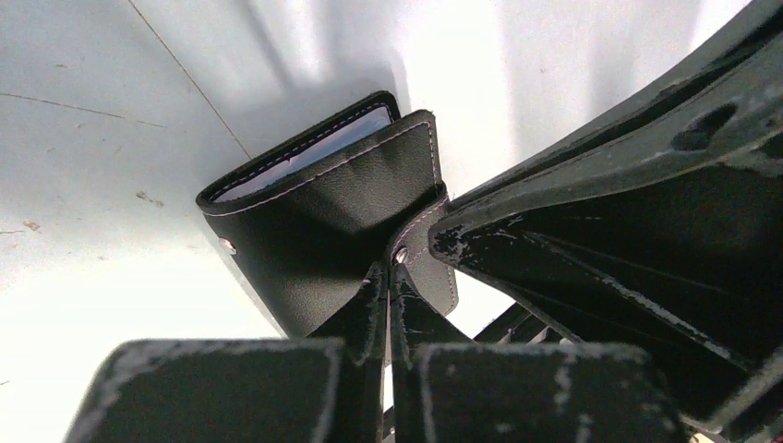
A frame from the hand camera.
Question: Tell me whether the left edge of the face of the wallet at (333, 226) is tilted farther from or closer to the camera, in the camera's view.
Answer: closer

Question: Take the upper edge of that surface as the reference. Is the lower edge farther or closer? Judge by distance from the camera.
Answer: farther

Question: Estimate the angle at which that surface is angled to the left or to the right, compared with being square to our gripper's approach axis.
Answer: 35° right

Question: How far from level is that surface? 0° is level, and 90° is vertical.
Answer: 3°

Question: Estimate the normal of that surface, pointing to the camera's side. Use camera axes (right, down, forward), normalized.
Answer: (0.54, 0.40, -0.74)

